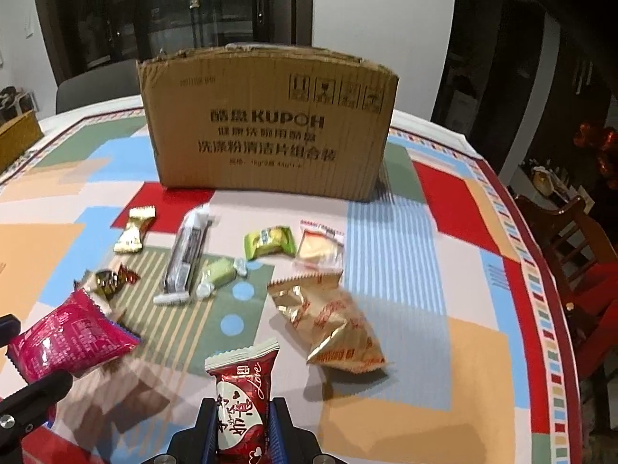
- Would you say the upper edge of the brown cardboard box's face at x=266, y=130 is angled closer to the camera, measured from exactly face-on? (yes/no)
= yes
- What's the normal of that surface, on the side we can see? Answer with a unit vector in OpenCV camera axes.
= (-0.02, 0.66, -0.75)
